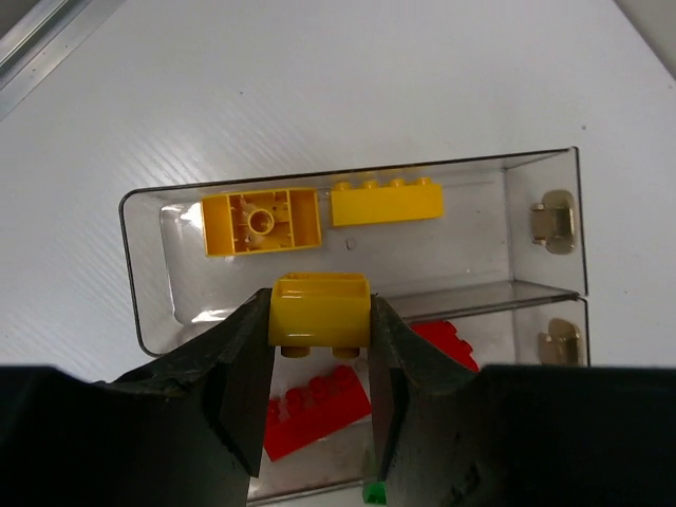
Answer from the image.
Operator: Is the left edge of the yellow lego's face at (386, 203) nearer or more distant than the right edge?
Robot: nearer
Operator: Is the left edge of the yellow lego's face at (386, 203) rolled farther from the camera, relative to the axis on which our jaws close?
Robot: no
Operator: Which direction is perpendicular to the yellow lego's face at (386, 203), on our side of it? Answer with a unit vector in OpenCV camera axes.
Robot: (0.15, 0.04, -0.99)
